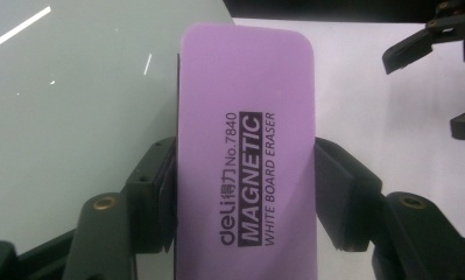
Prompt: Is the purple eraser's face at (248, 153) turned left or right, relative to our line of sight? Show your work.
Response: Normal (right, down, forward): (0.16, -0.12, -0.98)
Result: Right.

